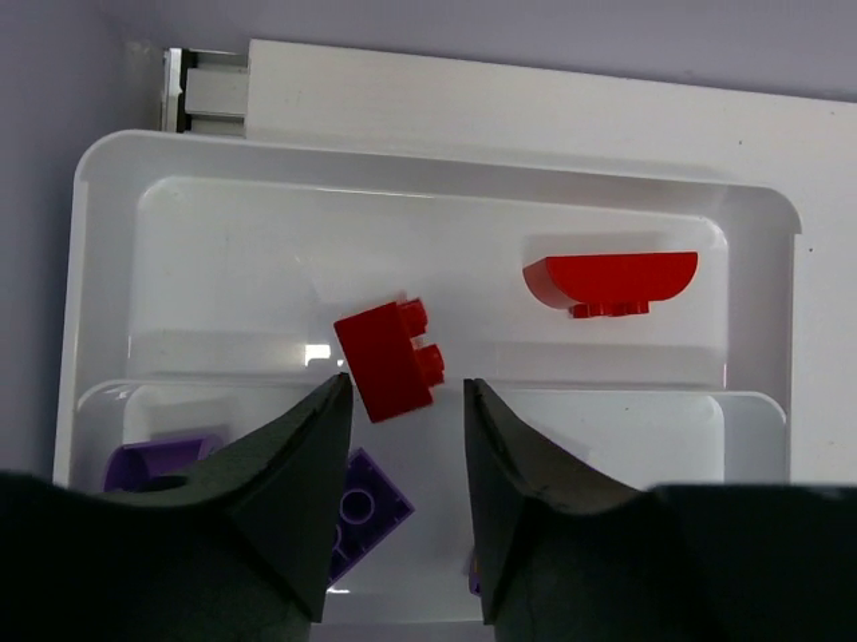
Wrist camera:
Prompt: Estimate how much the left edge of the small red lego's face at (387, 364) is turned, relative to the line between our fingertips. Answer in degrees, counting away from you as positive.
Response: 1

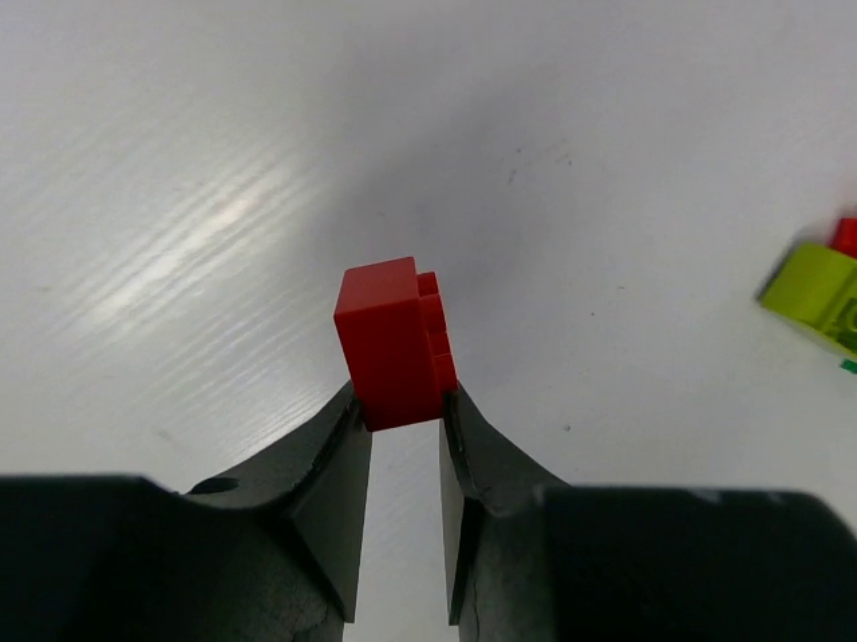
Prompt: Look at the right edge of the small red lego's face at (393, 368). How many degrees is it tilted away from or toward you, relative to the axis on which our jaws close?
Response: 2 degrees away

